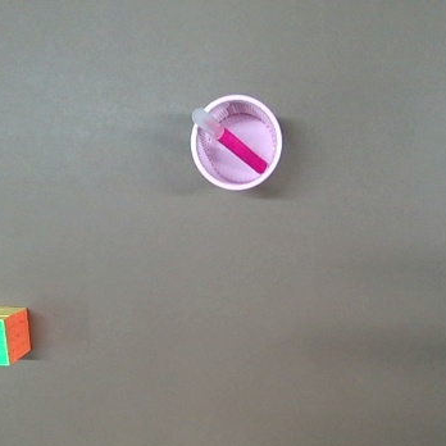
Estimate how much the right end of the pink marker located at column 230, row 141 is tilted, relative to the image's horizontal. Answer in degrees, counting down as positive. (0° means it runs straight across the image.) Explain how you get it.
Ends: right column 265, row 169; left column 193, row 112
Result: 39
